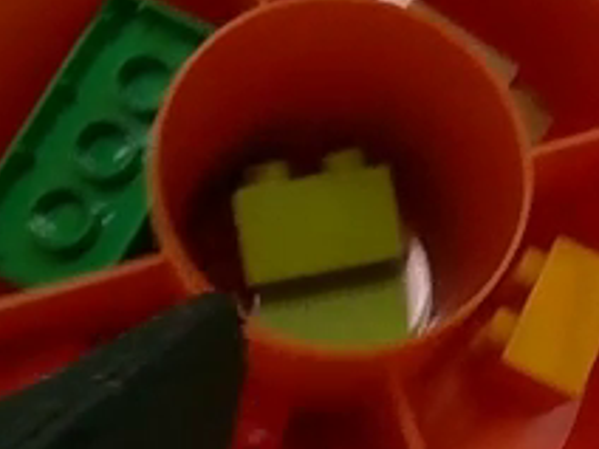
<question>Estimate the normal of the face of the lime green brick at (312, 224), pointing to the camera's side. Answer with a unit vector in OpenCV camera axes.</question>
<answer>x=0.09, y=-0.08, z=-0.99</answer>
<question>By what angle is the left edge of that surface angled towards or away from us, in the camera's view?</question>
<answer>towards us by 6°</answer>
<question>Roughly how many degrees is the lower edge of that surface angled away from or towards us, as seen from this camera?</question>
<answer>towards us by 5°</answer>
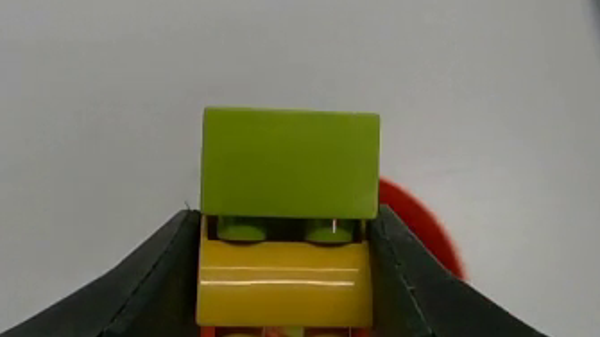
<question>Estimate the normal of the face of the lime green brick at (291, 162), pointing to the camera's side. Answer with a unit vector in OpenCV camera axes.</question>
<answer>x=0.01, y=-0.12, z=-0.99</answer>
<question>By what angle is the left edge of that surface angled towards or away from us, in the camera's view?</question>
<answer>0°</answer>
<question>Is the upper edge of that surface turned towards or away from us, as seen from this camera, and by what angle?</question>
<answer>away from us by 7°</answer>
